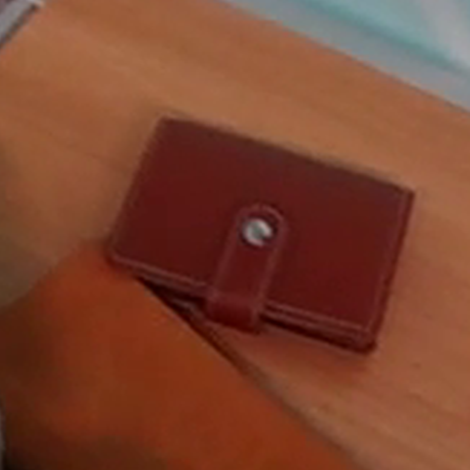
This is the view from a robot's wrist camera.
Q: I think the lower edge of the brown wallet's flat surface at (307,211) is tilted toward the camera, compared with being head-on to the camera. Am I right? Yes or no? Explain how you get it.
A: Normal (right, down, forward): (0.05, -0.55, -0.84)
Result: Yes.
